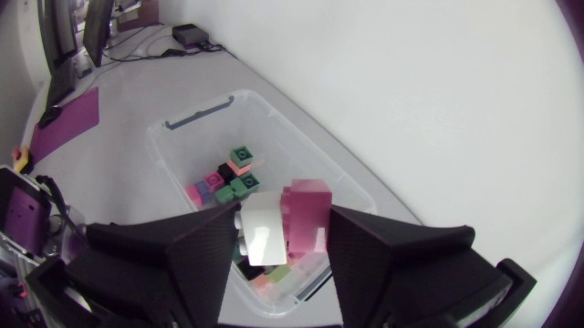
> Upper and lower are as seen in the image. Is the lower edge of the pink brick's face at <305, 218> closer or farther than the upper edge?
Farther.
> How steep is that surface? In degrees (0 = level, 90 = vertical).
47 deg.
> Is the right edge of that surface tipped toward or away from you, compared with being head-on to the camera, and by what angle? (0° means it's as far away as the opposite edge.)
0 deg.
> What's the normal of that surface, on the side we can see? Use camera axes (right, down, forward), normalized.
(-0.06, 0.11, -0.99)
